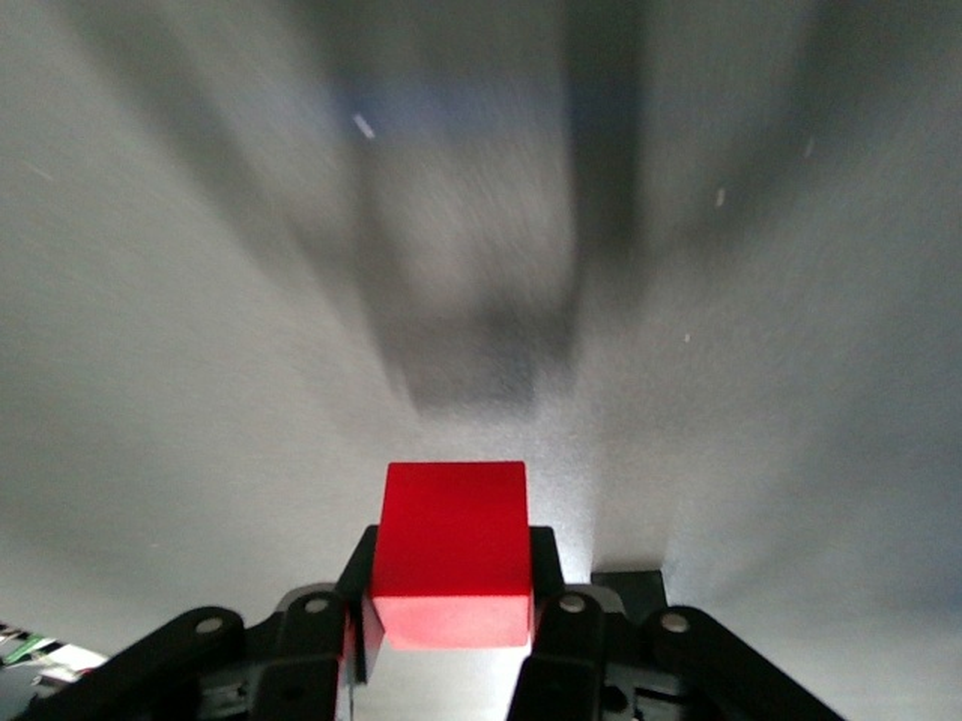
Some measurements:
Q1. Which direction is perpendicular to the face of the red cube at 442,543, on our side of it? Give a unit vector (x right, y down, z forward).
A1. x=0.00, y=-0.65, z=-0.76

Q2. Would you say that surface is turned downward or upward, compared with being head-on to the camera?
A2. Upward.

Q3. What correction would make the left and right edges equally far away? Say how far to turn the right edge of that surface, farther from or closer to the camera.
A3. Turn it 3 degrees farther from the camera.

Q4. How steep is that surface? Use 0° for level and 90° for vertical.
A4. 89 degrees.

